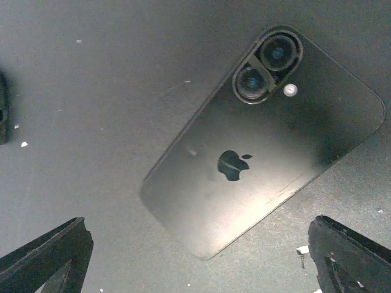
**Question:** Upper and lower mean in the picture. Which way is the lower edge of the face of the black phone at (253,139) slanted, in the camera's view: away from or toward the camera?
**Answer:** away

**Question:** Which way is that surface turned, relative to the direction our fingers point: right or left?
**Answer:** left

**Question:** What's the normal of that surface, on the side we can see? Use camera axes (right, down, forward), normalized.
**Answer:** (-0.38, 0.25, -0.89)

